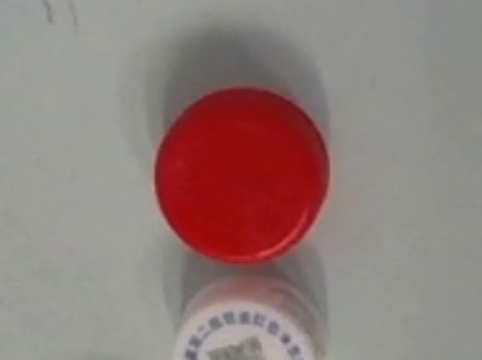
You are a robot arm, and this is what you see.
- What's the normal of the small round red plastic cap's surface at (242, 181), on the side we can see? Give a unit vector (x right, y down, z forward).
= x=-0.14, y=0.15, z=-0.98
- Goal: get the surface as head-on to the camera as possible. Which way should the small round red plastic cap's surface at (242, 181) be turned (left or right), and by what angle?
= turn it 8 degrees right
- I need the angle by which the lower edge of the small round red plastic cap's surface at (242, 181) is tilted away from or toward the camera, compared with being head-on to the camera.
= 9 degrees away
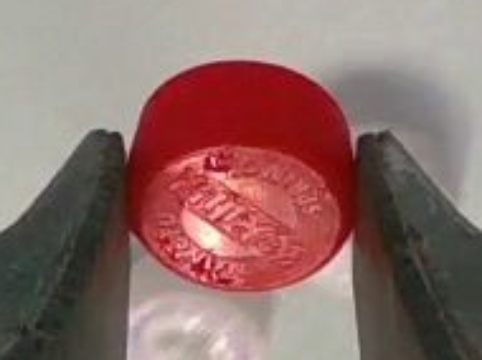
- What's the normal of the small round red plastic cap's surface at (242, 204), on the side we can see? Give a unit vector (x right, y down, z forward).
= x=0.01, y=0.59, z=-0.81
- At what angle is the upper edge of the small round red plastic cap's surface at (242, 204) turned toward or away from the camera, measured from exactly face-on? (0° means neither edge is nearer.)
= 38 degrees toward
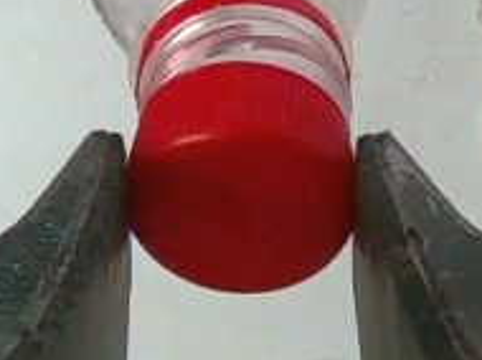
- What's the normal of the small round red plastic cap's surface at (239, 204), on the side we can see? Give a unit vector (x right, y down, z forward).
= x=0.04, y=0.50, z=-0.86
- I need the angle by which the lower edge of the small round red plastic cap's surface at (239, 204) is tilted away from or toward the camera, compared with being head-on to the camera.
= 31 degrees away
